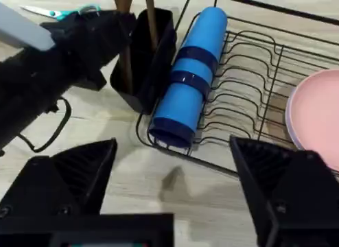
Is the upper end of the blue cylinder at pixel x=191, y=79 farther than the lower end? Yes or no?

yes

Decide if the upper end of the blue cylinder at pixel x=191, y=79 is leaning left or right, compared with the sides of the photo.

right

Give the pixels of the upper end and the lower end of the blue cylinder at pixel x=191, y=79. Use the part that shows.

x=218, y=8 and x=166, y=143

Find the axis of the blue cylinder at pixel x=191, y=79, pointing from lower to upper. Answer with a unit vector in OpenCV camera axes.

(0.35, -0.89, 0.27)

